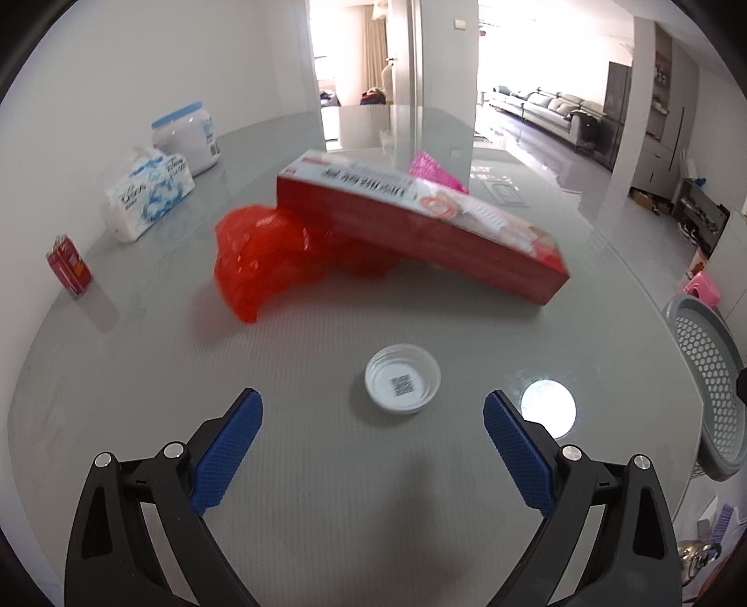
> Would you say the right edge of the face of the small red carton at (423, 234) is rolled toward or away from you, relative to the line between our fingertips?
toward me
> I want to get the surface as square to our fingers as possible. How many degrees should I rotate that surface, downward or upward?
turn it upward by 32°
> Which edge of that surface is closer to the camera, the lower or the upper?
the upper edge
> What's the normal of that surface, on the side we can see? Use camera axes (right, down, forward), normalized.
x=-0.20, y=0.70, z=-0.68
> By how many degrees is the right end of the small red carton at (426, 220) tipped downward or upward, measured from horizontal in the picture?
downward by 20°
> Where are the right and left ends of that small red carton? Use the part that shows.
(566, 281) and (277, 178)
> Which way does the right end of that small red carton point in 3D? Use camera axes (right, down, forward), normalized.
x=0.95, y=0.31, z=0.02
